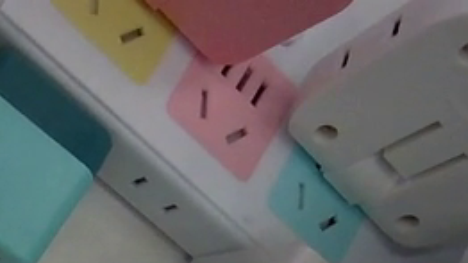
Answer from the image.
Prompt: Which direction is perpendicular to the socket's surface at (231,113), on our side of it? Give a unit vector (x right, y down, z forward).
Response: x=0.62, y=-0.19, z=-0.76

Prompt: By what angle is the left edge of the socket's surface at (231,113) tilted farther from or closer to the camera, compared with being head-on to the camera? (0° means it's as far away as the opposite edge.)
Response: closer to the camera by 39 deg

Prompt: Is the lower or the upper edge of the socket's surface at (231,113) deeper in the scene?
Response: the upper edge

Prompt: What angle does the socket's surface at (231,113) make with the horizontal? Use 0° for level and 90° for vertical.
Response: 1 deg

